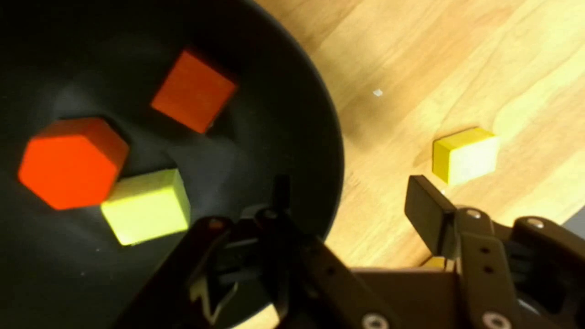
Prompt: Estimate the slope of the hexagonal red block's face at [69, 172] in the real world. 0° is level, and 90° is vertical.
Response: 3 degrees

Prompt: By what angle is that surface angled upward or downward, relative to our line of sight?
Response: Down by 26 degrees

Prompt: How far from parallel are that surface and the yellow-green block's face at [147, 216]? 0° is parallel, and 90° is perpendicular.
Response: 2 degrees

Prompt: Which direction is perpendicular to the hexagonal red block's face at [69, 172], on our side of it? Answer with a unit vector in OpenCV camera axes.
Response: (0.27, 0.40, -0.88)

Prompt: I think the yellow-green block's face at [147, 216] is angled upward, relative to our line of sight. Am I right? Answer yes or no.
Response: No

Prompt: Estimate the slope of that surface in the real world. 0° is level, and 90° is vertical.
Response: 3 degrees

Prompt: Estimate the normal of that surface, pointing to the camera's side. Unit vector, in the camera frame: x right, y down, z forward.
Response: (0.23, 0.41, -0.88)

